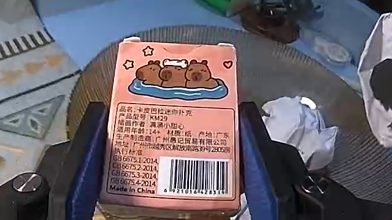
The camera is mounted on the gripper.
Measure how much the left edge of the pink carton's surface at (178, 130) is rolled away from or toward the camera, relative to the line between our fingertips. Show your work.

Normal (right, down, forward): (0.06, -0.39, -0.92)
Line between the fingertips: (1.00, -0.01, 0.09)
Result: Away from the camera by 1 deg.

